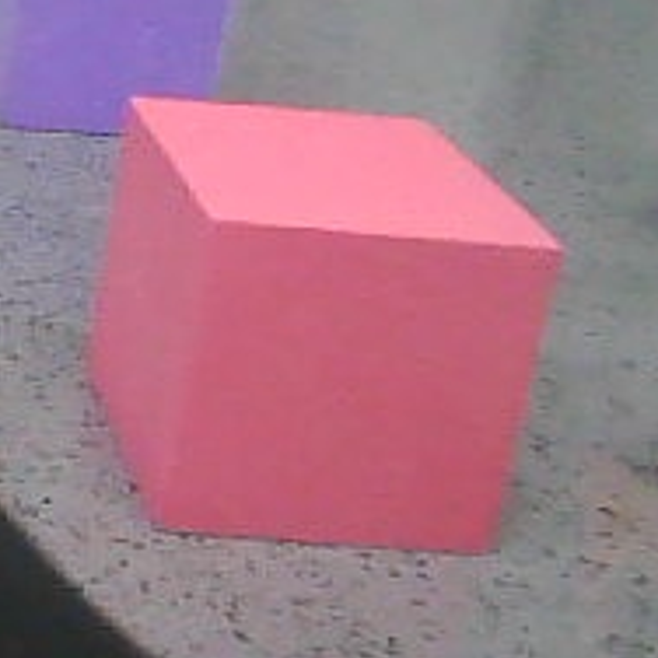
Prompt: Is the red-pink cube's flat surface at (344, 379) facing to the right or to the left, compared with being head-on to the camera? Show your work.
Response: Normal (right, down, forward): x=0.28, y=0.46, z=-0.84
Result: Right

